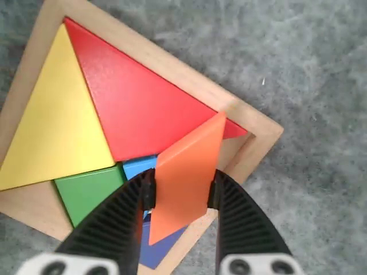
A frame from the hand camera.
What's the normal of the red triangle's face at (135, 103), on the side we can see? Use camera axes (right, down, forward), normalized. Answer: x=-0.03, y=0.33, z=-0.94
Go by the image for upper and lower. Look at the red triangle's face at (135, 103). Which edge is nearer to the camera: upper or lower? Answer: Upper.
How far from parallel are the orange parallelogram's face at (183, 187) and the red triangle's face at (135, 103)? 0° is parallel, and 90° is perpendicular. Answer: 7°.
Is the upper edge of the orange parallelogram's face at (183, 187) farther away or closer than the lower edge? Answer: Closer.
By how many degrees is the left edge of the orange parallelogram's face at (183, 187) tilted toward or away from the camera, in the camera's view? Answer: 1° toward.
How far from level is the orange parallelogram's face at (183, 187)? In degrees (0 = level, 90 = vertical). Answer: 7°.
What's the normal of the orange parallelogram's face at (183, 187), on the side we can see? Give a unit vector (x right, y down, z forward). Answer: x=0.01, y=0.43, z=-0.90
